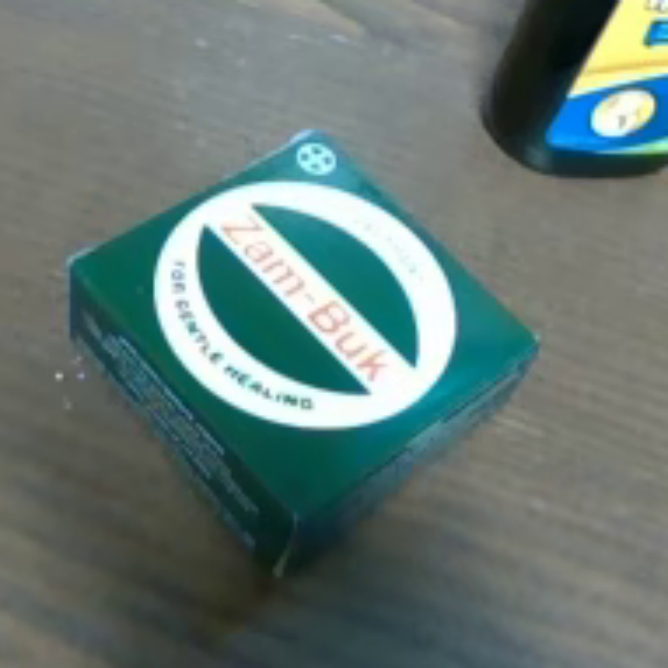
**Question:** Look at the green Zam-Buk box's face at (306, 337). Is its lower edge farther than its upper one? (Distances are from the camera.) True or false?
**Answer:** False.

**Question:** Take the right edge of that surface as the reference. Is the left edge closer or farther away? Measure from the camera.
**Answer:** Closer.

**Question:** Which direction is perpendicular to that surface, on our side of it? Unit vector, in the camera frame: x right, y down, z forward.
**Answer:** [0.21, -0.55, -0.81]

